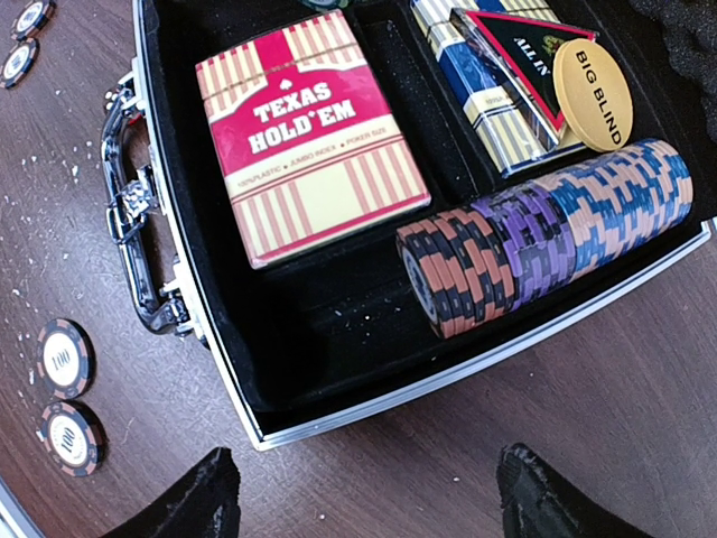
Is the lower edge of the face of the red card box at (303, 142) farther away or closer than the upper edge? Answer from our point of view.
closer
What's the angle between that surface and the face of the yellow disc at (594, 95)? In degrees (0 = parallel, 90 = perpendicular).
17°
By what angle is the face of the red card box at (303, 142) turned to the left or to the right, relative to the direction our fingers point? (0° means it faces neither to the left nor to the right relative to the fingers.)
to the right by 1°
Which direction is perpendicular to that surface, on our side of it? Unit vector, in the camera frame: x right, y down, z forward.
[-0.01, -0.08, -1.00]
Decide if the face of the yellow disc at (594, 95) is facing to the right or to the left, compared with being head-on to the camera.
to the right
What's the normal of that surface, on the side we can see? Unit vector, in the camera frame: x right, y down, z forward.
[0.21, 0.12, -0.97]
